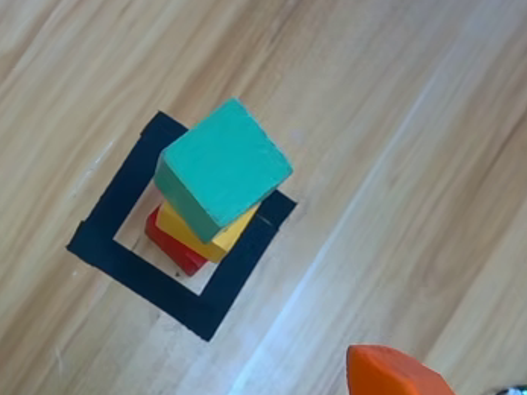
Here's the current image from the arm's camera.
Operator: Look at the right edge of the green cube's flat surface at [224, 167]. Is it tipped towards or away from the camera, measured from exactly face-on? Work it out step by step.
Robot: Normal (right, down, forward): x=0.23, y=-0.24, z=-0.94
Result: away from the camera
